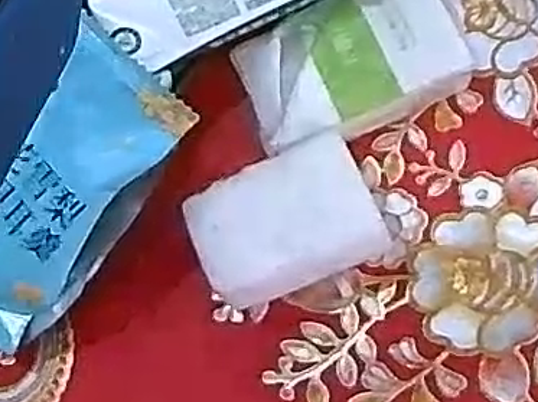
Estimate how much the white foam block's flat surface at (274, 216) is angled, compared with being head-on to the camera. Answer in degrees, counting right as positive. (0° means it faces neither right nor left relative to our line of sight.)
-11
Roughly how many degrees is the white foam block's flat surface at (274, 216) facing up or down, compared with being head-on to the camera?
15 degrees up
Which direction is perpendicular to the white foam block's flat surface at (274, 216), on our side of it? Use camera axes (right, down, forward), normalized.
x=-0.19, y=-0.26, z=-0.94
